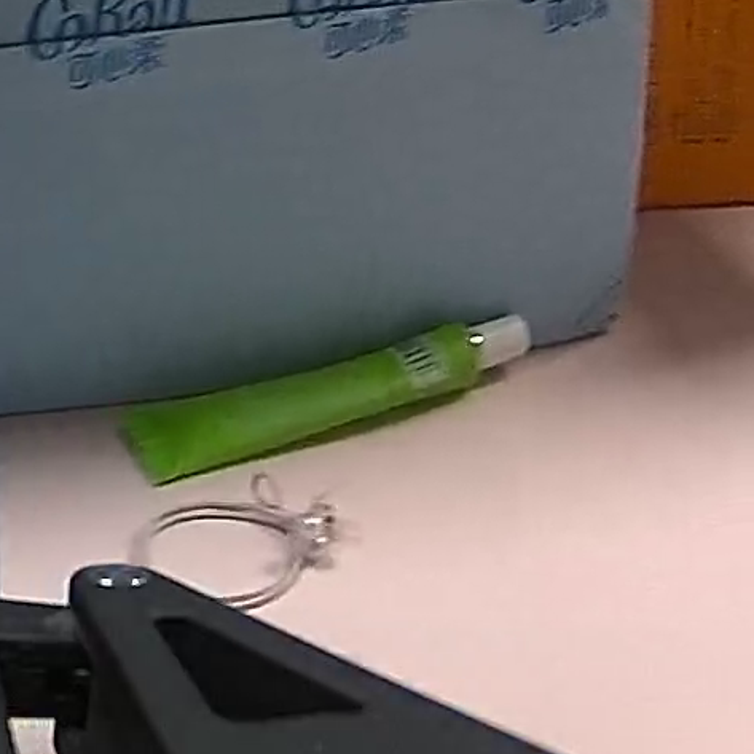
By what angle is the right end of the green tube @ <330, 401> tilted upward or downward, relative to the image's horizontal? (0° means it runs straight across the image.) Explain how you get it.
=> Ends: right <530, 337>; left <125, 458>
Result: 17° up.
